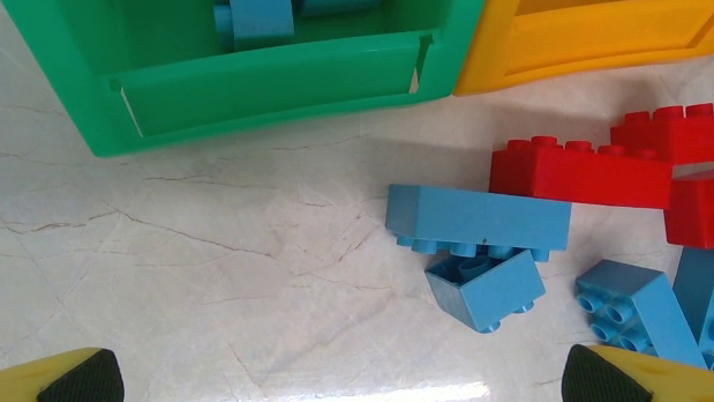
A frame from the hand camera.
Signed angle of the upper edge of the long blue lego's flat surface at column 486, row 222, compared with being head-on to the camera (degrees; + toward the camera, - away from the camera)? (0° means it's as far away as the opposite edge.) 7
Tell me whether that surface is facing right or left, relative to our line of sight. right
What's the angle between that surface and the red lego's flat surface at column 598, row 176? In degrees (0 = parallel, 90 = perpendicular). 0 degrees
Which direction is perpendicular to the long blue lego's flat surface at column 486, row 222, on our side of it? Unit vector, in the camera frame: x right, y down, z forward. (0.25, 0.06, -0.97)
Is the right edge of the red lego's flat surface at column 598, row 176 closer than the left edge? nope
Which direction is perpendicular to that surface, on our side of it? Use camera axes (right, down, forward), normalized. (0.25, 0.06, -0.97)
